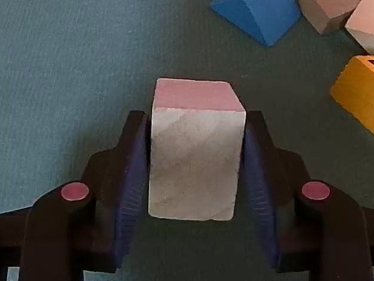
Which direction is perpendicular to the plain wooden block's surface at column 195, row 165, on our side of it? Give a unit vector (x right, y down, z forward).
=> [-0.01, 0.48, -0.88]
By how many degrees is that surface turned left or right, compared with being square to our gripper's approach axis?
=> Right by 1°
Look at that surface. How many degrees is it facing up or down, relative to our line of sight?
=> Down by 33°
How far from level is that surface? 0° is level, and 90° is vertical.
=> 51°
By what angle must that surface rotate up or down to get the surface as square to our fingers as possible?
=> Turn it down by 5°
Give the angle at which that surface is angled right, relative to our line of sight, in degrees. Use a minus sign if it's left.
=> 1
